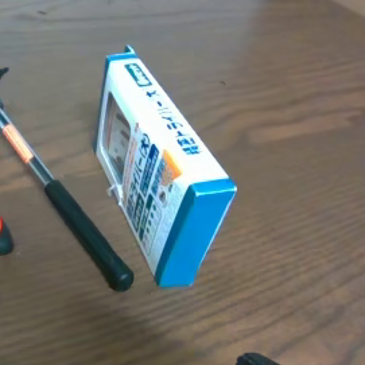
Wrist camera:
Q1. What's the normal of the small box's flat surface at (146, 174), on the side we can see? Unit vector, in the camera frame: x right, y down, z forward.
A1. (-0.87, 0.11, -0.47)

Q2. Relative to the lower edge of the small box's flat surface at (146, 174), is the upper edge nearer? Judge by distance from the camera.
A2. yes

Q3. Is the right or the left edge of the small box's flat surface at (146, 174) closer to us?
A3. the right edge

